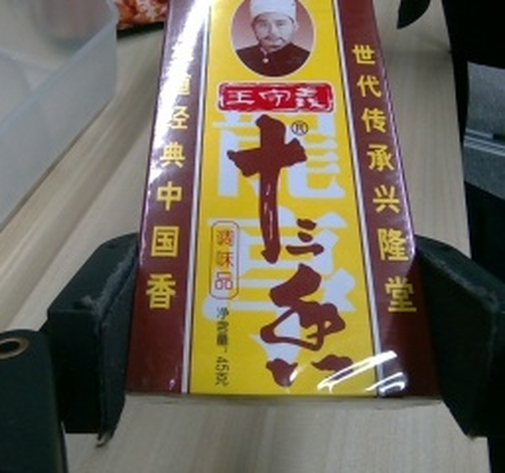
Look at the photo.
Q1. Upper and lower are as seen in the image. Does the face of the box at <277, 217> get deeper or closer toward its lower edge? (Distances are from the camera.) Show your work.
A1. Normal (right, down, forward): [0.03, -0.38, -0.93]
Result: closer

